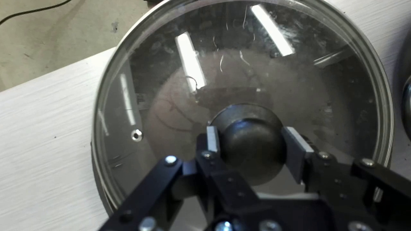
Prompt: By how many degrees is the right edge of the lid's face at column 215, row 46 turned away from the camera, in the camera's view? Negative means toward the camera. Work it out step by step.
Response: Normal (right, down, forward): (0.01, 0.13, -0.99)
Result: 3

